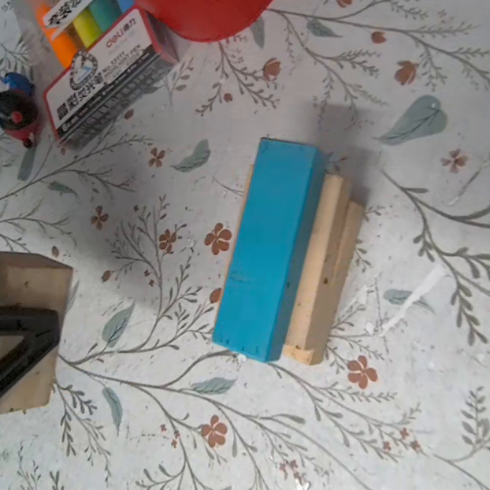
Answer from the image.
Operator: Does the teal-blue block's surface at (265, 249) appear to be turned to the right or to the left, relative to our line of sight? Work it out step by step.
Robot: Normal (right, down, forward): (-0.52, -0.12, -0.84)
Result: to the left
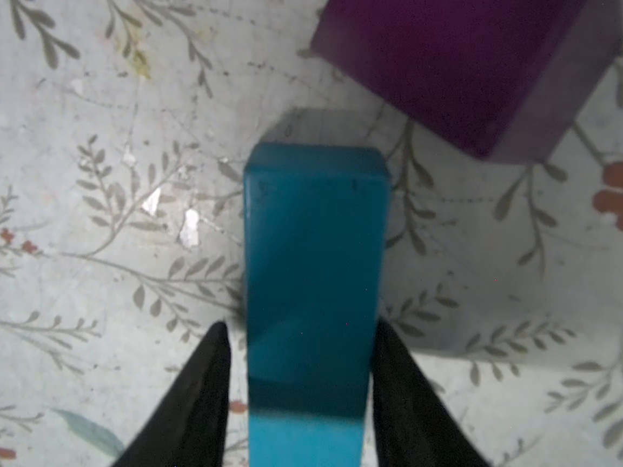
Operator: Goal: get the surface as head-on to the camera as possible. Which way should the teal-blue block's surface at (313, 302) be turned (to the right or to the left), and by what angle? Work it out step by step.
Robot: Normal (right, down, forward): (-0.02, 0.51, -0.86)
Result: turn it 2 degrees to the right
